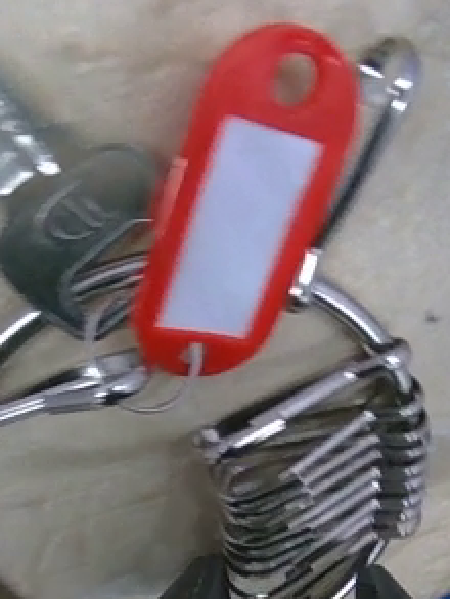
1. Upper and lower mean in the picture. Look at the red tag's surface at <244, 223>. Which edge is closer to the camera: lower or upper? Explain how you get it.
Normal (right, down, forward): (0.25, 0.44, -0.86)
Result: The upper edge
